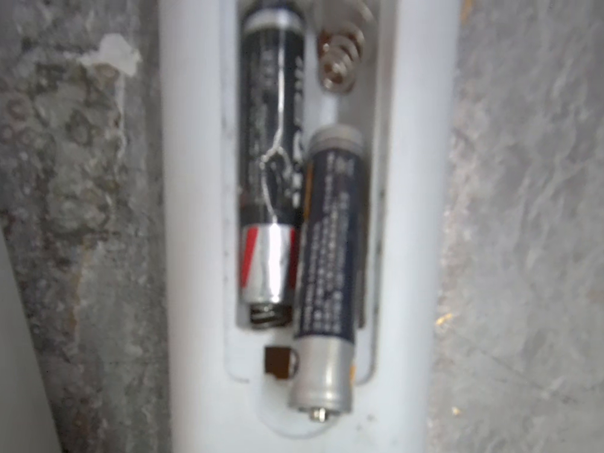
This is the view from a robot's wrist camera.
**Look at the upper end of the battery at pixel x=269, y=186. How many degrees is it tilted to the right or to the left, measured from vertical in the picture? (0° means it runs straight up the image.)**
2° right.

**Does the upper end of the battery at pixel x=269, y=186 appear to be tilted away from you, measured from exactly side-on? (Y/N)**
Y

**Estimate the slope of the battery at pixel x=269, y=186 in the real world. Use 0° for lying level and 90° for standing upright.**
7°.

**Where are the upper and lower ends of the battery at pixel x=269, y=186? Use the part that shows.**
x=276, y=0 and x=264, y=328

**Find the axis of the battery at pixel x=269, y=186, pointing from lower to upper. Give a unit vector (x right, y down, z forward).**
(0.04, -0.96, 0.28)

